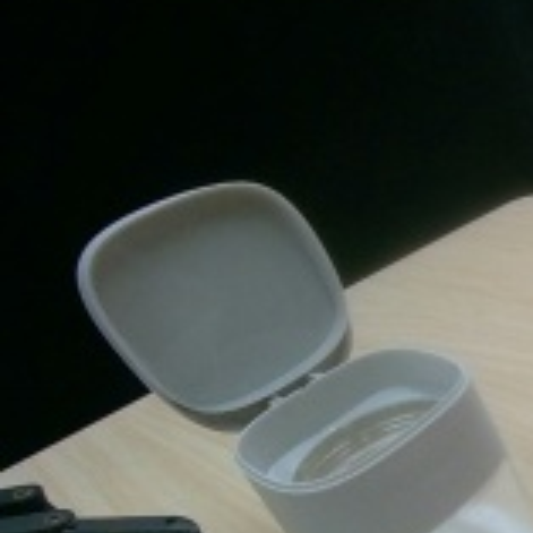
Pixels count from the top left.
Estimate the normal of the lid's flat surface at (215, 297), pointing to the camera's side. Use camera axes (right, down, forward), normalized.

(0.41, 0.09, -0.91)

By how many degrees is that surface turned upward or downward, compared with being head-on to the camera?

Down by 7 deg

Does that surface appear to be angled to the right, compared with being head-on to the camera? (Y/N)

Y

